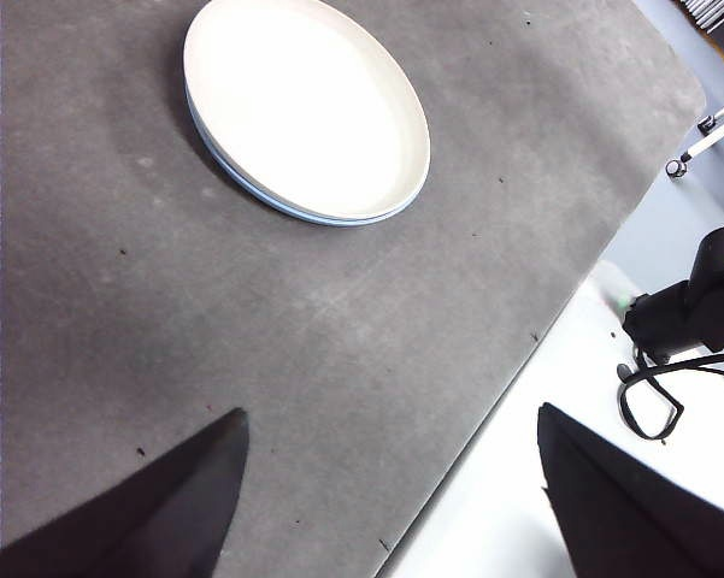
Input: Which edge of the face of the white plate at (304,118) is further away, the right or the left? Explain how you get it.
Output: Normal (right, down, forward): x=0.43, y=-0.36, z=-0.83
Result: The right edge.
